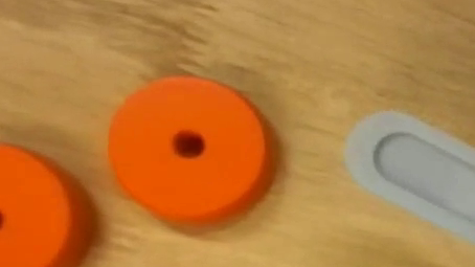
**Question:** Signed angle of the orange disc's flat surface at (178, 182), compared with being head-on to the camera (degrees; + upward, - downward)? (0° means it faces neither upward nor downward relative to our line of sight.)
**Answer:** 10

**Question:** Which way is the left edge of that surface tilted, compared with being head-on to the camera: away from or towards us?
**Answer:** Away from us

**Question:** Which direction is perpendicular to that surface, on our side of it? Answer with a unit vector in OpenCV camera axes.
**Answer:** x=-0.23, y=-0.22, z=-0.95

